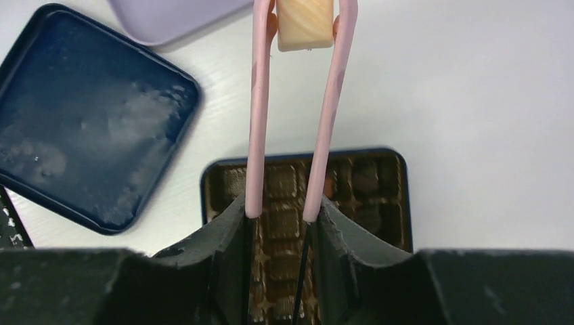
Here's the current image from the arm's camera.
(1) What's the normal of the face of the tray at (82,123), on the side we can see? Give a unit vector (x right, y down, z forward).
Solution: x=0.05, y=0.00, z=-1.00
